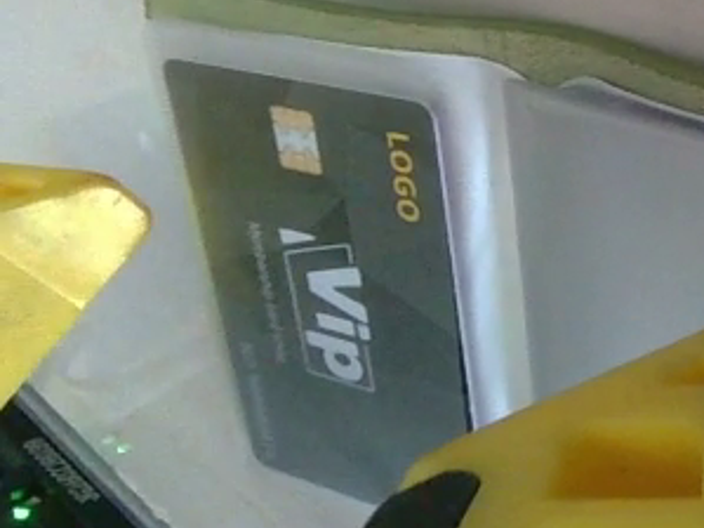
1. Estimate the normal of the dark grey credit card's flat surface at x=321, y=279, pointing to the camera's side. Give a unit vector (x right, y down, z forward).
[-0.67, 0.48, -0.56]
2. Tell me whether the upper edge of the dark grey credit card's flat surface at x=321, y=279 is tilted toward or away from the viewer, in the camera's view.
Toward
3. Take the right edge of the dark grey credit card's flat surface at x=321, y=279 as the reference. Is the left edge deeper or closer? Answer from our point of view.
Deeper
